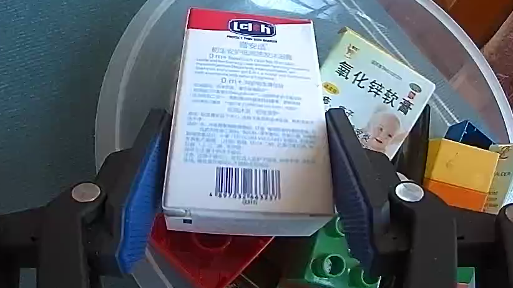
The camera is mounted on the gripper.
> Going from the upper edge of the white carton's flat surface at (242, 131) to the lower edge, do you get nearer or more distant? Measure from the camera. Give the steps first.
Normal (right, down, forward): [0.16, -0.35, -0.92]
Result: nearer
